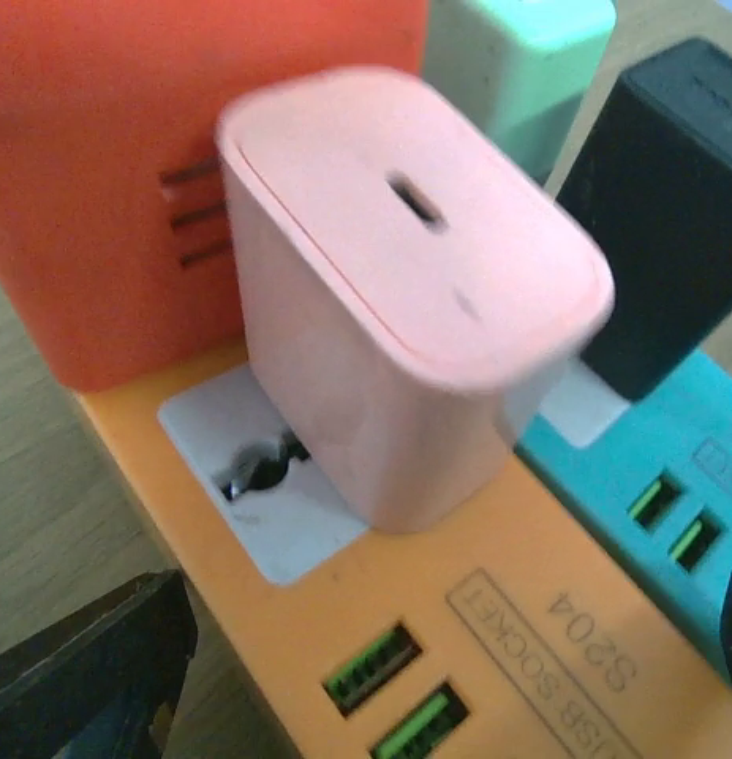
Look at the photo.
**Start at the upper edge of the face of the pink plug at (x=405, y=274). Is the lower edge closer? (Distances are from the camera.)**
yes

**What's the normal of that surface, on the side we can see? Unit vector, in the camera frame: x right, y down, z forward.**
(0.05, -0.48, -0.88)

